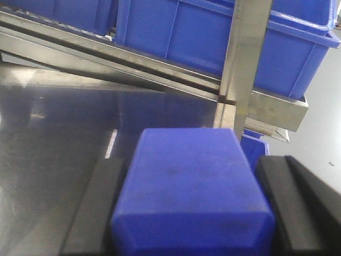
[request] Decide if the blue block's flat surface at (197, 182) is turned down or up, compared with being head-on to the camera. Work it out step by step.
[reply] Normal (right, down, forward): x=-0.04, y=-0.89, z=-0.45
Result: Up.
